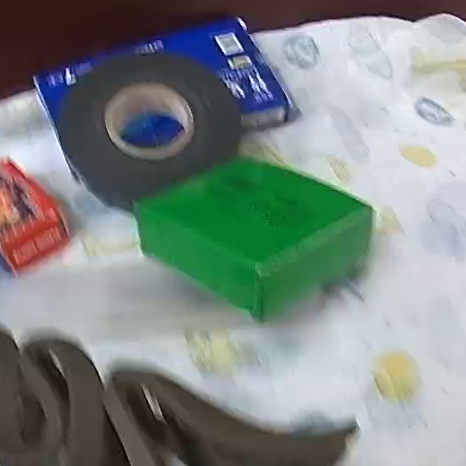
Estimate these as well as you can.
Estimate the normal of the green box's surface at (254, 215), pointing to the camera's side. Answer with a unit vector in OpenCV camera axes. (-0.07, -0.86, -0.51)
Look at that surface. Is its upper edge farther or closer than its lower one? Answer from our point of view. Farther
